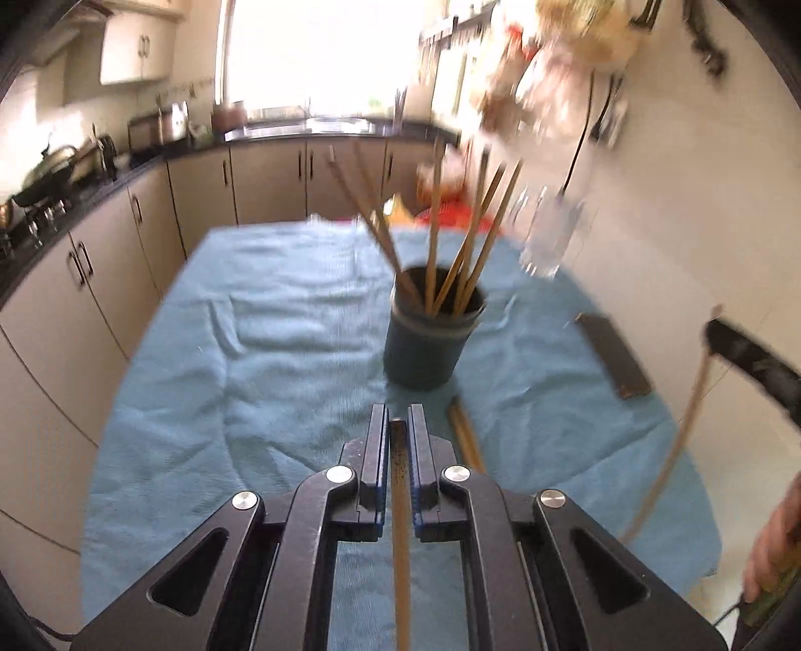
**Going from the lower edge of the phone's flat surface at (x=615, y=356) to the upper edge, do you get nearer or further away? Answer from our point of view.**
Further away.

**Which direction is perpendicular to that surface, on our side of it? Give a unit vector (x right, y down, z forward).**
(0.06, -0.72, -0.69)

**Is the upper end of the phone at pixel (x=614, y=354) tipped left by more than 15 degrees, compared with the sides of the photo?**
Yes.

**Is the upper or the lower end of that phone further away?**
The upper end.

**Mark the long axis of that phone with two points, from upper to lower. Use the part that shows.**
(x=585, y=309) and (x=640, y=400)

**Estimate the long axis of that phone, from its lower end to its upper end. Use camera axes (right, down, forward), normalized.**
(-0.09, -0.69, 0.72)

